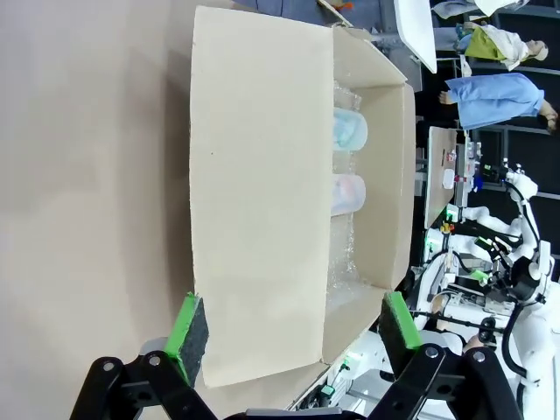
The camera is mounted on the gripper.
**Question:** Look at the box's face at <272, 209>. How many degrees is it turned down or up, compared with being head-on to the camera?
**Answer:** Down by 9°.

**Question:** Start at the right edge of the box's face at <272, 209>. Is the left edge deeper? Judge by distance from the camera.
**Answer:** No.

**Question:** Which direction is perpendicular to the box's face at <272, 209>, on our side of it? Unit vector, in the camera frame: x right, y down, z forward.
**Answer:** [0.40, 0.15, -0.90]

